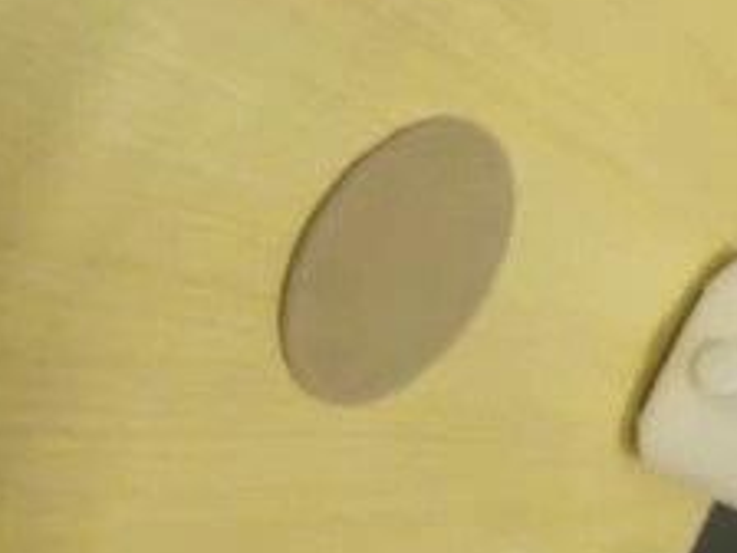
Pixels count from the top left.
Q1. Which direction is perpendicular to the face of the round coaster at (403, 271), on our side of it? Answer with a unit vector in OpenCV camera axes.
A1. x=0.71, y=0.32, z=-0.63

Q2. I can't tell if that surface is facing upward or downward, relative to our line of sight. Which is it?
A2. down

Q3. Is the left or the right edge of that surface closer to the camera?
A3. left

